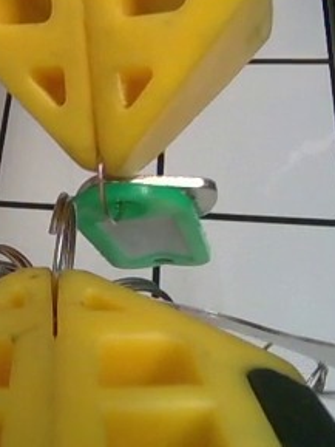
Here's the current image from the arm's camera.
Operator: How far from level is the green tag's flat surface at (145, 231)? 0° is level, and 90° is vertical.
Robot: 81 degrees
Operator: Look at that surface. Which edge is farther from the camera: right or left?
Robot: the right edge
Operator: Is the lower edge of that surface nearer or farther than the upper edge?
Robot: farther
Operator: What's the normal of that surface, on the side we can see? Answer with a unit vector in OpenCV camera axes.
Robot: (0.13, 0.89, -0.43)
